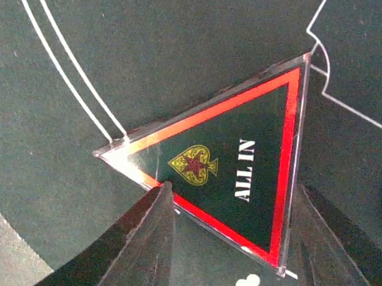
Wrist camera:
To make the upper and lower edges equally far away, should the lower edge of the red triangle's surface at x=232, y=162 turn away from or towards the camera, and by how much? turn it 24 degrees towards the camera
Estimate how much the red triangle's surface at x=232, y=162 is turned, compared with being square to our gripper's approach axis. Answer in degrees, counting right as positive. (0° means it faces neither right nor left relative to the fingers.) -3
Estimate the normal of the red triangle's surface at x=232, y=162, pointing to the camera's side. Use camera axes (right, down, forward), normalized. [-0.17, 0.35, -0.92]
